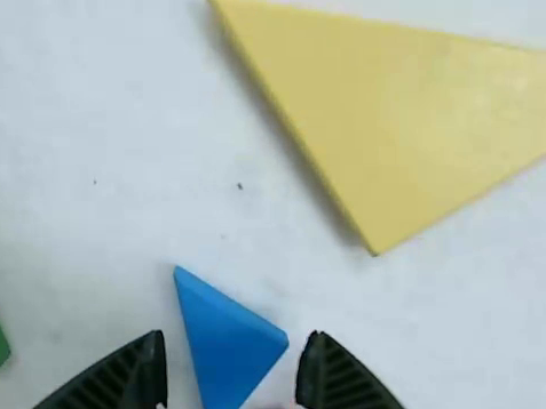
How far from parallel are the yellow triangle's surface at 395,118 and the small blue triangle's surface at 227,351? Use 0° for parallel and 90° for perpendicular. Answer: 1 degree
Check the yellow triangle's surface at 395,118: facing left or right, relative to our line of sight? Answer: right
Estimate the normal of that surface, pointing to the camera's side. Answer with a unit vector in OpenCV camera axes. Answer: [0.09, 0.13, -0.99]
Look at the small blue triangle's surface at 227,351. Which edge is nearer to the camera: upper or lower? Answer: upper
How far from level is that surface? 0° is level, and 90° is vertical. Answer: 2 degrees
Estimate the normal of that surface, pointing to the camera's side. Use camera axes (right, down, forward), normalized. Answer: [0.08, 0.14, -0.99]
